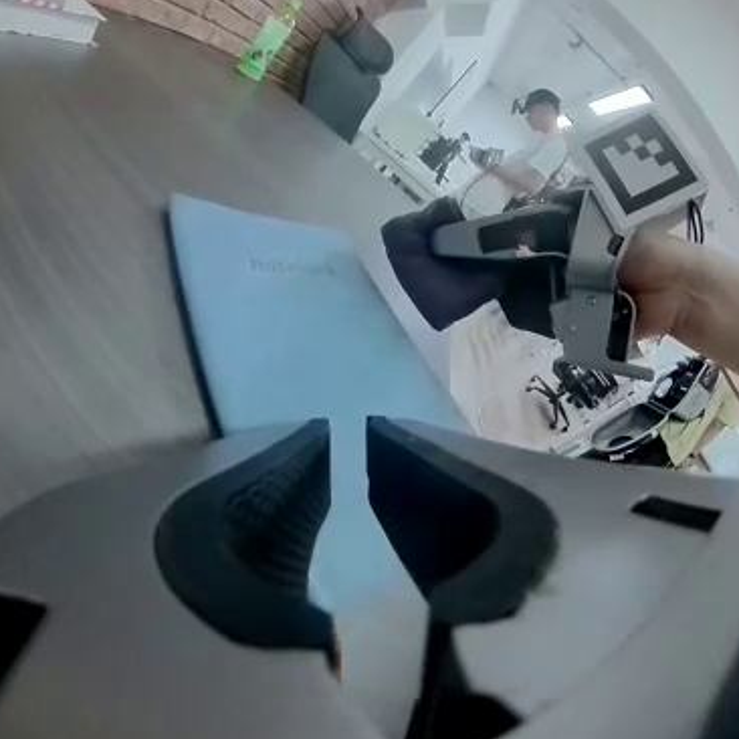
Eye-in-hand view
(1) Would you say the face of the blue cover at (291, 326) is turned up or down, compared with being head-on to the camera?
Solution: up
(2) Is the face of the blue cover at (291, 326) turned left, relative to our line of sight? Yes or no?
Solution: no
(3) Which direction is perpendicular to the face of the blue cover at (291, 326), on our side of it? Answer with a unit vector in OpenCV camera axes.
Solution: x=0.64, y=-0.49, z=-0.60
